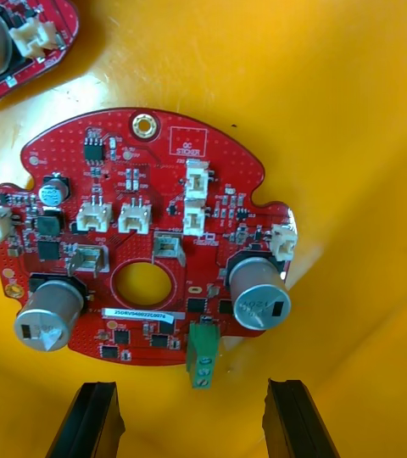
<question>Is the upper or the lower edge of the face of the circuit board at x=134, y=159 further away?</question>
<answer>The lower edge</answer>
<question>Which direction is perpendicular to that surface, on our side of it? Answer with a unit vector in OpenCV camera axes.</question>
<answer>[0.03, 0.46, -0.89]</answer>
